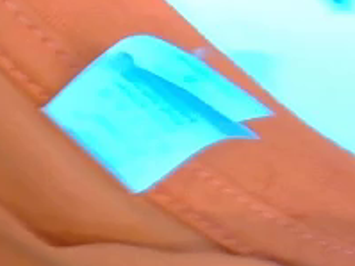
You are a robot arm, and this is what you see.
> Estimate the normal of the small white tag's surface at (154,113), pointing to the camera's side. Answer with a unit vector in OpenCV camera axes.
[0.48, 0.03, -0.88]
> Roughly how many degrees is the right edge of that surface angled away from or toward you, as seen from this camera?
27° away from me.
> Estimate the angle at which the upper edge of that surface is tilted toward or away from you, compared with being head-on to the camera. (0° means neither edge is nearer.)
0°.
